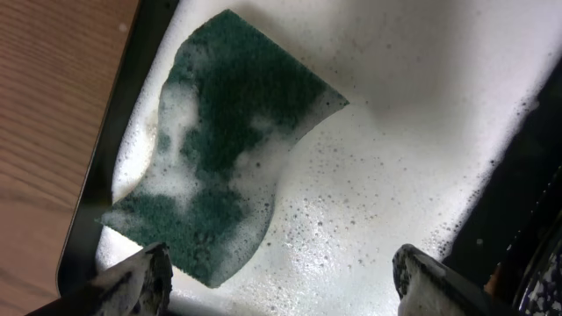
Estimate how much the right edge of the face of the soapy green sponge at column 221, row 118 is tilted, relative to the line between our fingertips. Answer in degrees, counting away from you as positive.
-1

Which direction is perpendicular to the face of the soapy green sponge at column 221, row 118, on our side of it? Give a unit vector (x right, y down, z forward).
[-0.03, 0.19, -0.98]

